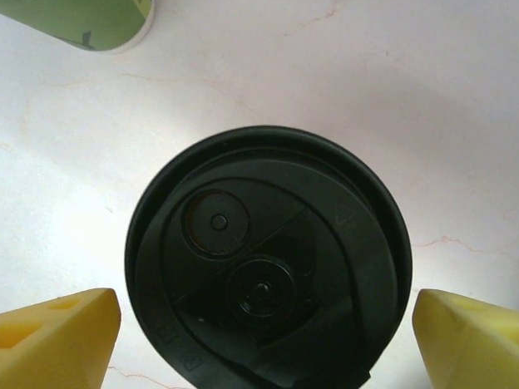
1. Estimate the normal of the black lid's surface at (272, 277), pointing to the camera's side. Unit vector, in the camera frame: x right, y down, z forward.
[-0.07, 0.06, -1.00]
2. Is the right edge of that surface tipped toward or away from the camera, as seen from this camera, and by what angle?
2° toward
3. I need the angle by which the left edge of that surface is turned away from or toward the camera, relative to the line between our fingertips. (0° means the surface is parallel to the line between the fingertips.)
3° away
